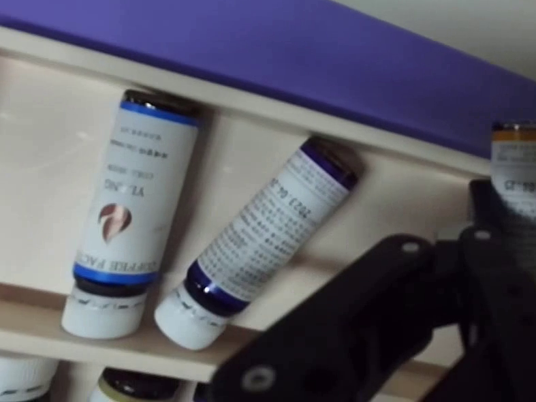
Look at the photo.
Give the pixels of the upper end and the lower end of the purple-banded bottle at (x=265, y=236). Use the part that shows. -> (x=345, y=147) and (x=172, y=340)
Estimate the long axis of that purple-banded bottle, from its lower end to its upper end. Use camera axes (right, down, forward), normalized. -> x=0.64, y=-0.75, z=-0.19
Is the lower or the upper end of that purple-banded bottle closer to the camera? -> upper
